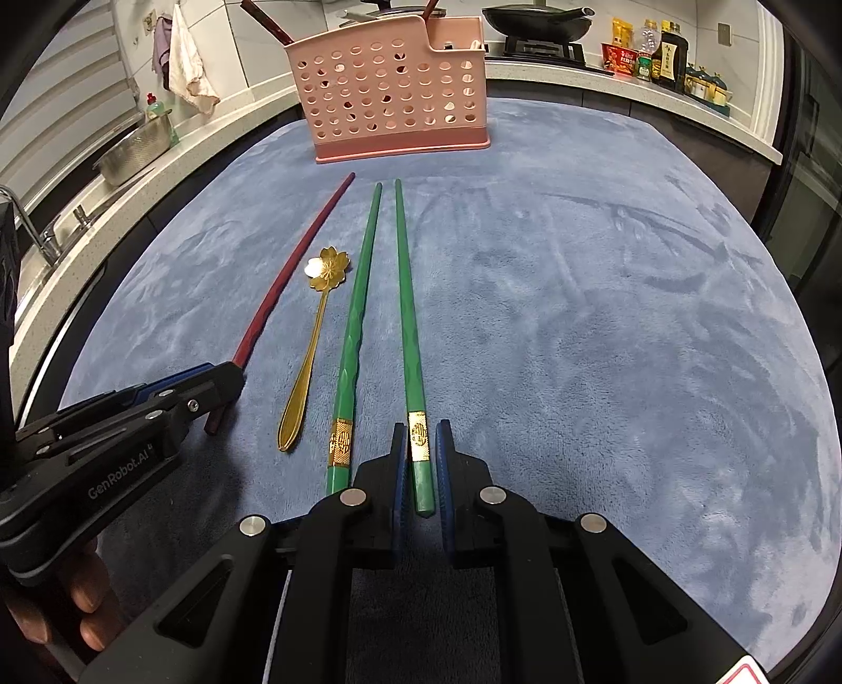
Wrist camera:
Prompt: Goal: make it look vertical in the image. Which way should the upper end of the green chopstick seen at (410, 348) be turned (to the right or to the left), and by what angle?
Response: turn it to the right by 5°

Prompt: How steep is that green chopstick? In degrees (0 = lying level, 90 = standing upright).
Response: 1°

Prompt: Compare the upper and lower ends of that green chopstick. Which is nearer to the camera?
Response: the lower end

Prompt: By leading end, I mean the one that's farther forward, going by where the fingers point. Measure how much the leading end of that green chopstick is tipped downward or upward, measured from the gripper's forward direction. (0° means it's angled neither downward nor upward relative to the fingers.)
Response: upward by 40°

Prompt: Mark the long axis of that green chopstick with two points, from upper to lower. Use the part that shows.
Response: (398, 179) and (425, 516)

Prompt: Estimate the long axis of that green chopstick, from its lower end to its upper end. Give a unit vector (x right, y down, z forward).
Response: x=-0.08, y=-0.80, z=0.60

